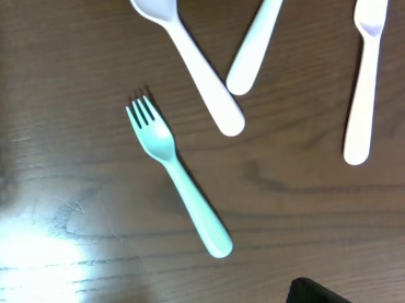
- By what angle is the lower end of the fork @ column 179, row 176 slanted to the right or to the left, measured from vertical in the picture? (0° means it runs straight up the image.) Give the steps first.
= Ends: lower column 226, row 255; upper column 133, row 100
Result: 31° right
